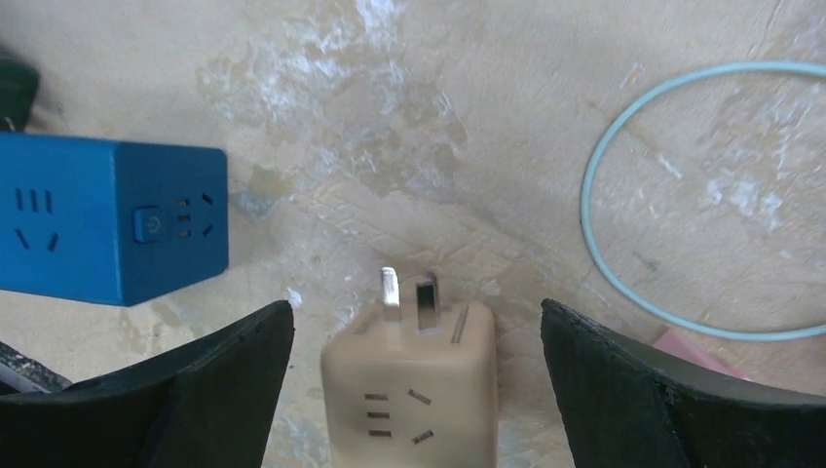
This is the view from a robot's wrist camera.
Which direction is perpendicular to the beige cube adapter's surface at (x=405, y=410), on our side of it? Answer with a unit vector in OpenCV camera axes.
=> [-0.21, 0.14, -0.97]
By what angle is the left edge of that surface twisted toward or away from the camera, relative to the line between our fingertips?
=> 11° away
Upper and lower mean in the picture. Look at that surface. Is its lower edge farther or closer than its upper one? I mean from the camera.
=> Farther
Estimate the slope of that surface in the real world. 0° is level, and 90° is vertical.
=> 1°
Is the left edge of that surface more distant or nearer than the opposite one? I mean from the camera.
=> More distant
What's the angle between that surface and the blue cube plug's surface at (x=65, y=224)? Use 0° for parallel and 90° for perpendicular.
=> 1°
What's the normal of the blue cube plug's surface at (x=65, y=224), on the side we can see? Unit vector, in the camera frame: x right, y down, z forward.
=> [-0.22, 0.14, -0.96]
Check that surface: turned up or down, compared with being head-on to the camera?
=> Down
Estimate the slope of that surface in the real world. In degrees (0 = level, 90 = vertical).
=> 1°
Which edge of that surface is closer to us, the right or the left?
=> Right
